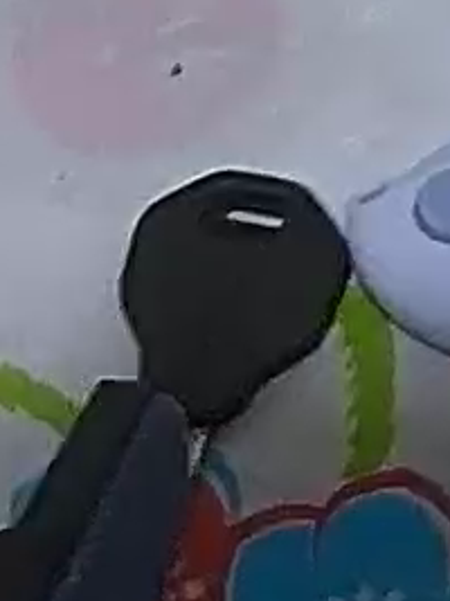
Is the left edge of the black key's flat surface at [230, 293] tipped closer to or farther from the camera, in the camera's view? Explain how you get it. Normal (right, down, forward): x=-0.18, y=-0.50, z=-0.85
Result: Farther.
